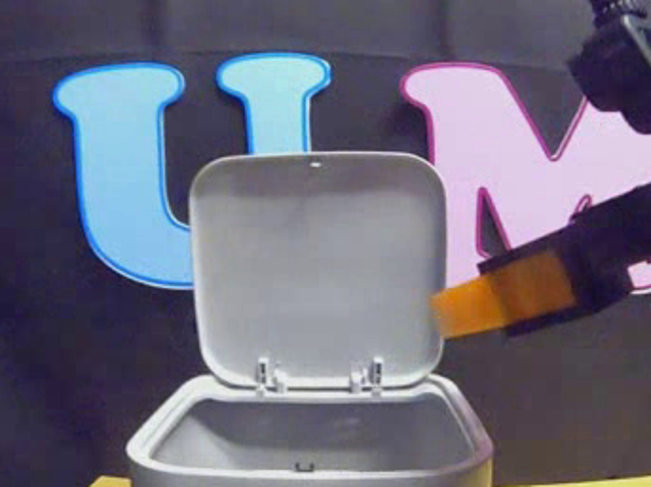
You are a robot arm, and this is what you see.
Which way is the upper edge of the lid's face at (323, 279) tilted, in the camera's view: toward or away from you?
toward
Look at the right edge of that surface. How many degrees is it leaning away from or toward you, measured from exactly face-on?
2 degrees toward
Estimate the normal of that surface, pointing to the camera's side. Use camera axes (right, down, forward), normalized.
x=-0.02, y=0.20, z=-0.98
